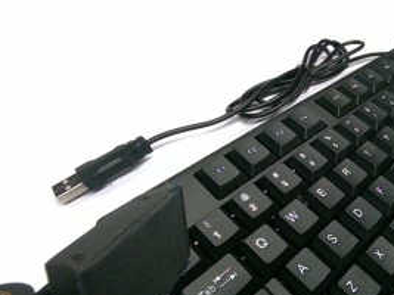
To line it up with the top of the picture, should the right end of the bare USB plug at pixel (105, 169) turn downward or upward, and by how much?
Turn it downward by 31°
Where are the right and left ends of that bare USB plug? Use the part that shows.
(148, 143) and (57, 197)
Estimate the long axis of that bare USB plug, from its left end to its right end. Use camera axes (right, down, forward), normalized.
[0.80, -0.55, 0.25]
